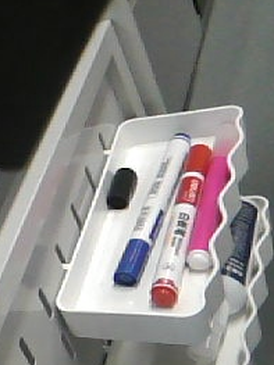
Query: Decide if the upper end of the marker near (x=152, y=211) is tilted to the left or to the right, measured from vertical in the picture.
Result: to the right
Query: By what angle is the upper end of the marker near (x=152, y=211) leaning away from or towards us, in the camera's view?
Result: 47° away from us
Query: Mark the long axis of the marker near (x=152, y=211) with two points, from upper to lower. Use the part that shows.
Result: (x=184, y=133) and (x=123, y=286)
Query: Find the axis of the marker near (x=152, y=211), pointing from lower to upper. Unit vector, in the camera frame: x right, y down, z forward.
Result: x=0.23, y=-0.63, z=0.74
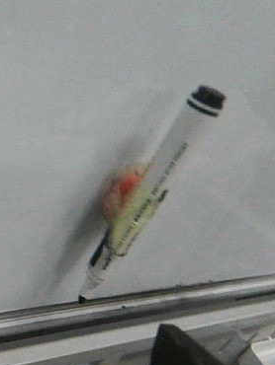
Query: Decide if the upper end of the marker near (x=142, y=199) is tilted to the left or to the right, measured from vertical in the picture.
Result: to the right
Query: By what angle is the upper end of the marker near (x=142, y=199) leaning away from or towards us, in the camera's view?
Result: 21° towards us
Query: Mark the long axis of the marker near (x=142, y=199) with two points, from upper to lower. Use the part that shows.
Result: (x=213, y=88) and (x=78, y=301)
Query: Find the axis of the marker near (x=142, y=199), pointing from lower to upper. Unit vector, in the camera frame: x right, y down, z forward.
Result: x=0.48, y=-0.82, z=-0.32
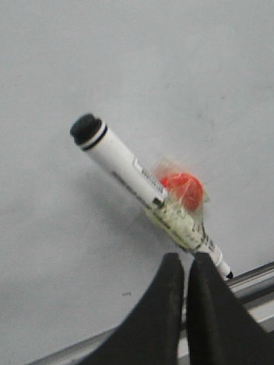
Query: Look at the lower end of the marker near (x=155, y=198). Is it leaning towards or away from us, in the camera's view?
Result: away from us
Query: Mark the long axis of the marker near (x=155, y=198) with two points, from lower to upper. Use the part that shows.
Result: (x=233, y=276) and (x=77, y=120)
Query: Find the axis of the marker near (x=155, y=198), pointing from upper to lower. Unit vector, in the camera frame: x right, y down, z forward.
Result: x=0.60, y=0.60, z=0.52
